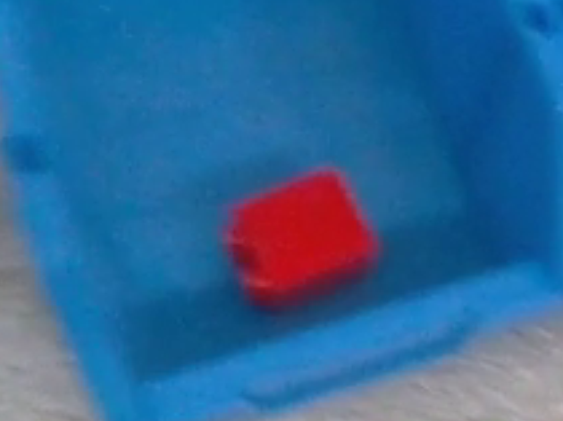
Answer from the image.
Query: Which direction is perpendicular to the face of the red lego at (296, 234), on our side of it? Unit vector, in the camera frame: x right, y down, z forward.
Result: [-0.04, -0.35, -0.94]
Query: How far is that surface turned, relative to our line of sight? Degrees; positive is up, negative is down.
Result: 19
